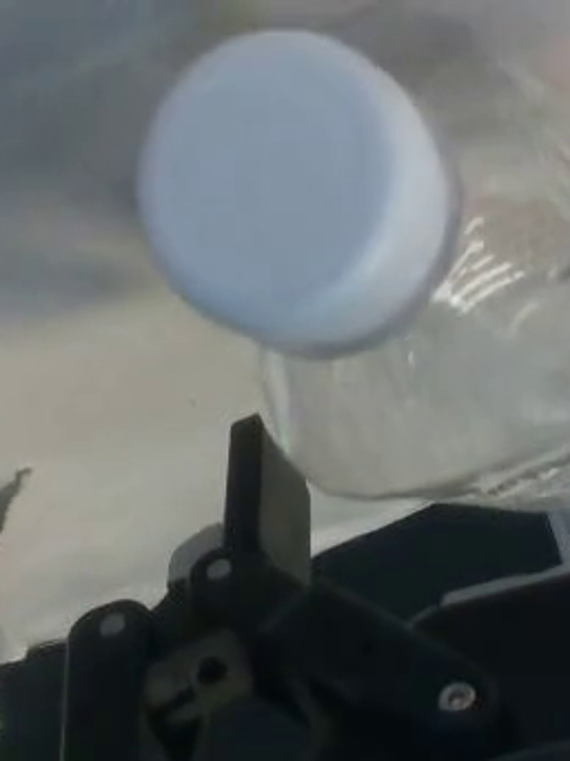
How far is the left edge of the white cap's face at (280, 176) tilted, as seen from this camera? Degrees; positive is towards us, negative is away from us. -21
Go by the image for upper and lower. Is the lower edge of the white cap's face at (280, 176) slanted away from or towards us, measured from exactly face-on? towards us
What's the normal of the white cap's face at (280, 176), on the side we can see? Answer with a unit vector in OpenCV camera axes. (-0.34, -0.07, -0.94)
